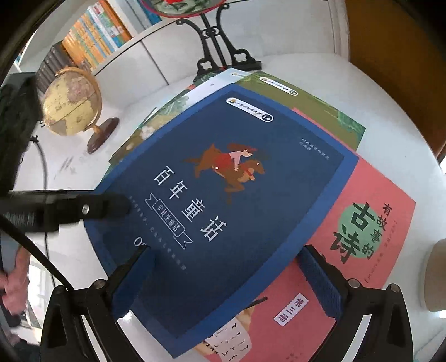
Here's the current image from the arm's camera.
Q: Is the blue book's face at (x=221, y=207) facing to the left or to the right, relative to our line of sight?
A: Left
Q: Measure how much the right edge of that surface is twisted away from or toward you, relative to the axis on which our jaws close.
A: Toward by 7°
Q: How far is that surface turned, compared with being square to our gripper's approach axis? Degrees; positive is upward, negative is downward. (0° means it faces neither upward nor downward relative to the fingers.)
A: 37
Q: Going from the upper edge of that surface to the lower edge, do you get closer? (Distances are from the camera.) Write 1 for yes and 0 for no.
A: 1
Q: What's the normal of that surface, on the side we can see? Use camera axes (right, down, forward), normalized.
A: x=-0.13, y=-0.45, z=-0.88
